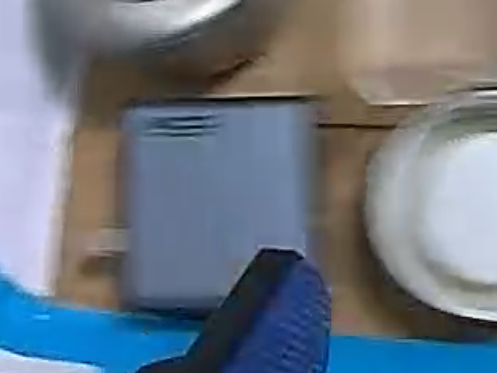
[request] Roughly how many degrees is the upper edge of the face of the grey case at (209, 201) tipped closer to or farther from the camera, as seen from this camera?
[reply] Farther by 8 degrees
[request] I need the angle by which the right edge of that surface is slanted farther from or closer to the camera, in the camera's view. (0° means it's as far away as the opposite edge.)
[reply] Closer by 16 degrees
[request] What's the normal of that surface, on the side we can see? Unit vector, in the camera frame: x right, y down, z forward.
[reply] (-0.24, -0.15, -0.96)
